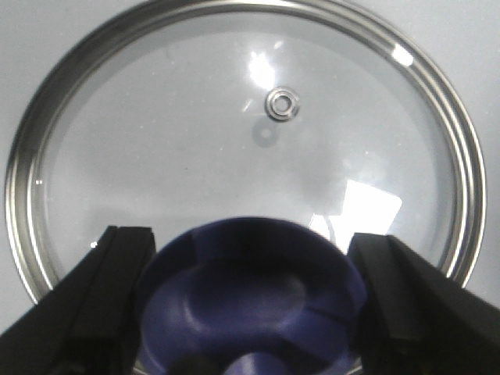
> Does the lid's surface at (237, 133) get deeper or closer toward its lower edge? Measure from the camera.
deeper
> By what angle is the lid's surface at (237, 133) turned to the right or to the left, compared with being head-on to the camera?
1° left
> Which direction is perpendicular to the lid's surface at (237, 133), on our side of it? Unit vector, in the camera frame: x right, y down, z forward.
x=0.01, y=0.35, z=-0.93
